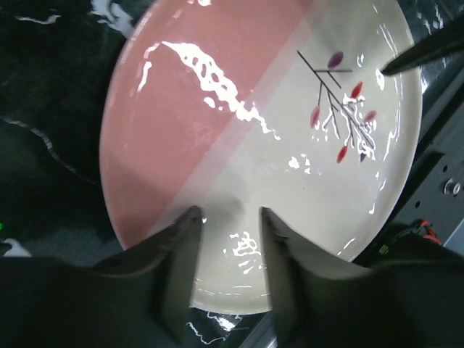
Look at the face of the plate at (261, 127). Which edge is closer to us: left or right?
The left edge
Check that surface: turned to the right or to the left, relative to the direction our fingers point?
To the right
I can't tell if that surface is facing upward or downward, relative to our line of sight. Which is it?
Downward
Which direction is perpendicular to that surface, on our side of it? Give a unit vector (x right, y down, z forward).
(0.42, 0.28, -0.86)
